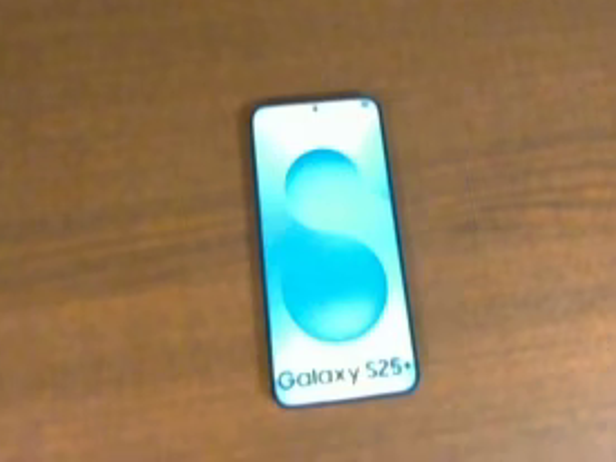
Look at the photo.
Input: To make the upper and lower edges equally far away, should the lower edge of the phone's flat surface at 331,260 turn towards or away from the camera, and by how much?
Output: turn it 7 degrees away from the camera
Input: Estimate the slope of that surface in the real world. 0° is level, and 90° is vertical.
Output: 1 degree
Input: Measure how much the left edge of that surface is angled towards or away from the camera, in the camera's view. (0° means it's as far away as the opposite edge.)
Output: 5 degrees towards
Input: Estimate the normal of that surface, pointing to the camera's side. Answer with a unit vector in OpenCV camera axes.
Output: [0.05, -0.15, -0.99]
